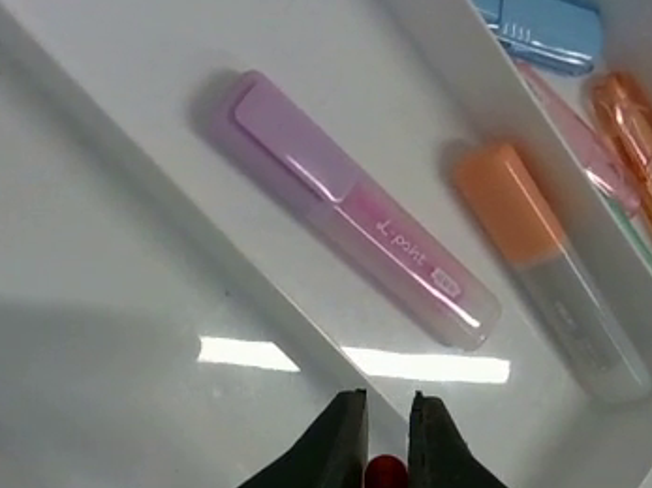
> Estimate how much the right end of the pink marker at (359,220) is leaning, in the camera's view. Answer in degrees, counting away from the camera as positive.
22
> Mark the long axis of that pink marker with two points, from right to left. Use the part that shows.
(487,336) and (223,98)
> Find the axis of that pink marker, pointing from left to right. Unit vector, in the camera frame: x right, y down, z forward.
x=0.72, y=0.61, z=0.34
